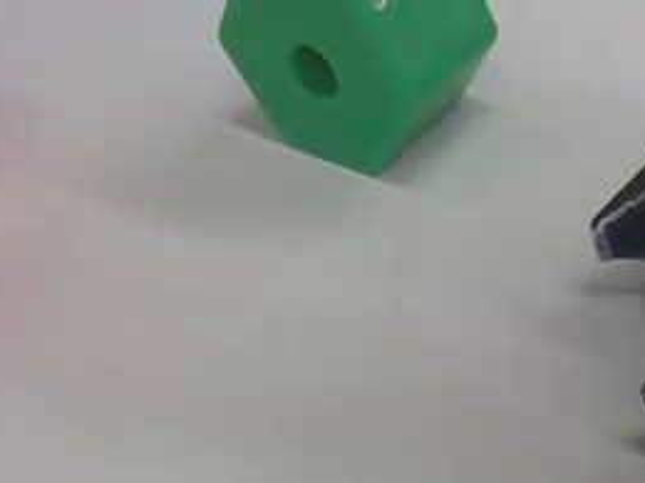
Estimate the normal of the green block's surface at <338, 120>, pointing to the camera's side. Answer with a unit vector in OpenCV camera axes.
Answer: [-0.46, 0.69, -0.57]
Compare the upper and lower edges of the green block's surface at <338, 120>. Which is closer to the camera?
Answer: The upper edge.
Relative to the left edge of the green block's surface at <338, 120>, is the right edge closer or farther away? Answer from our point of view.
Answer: Closer.
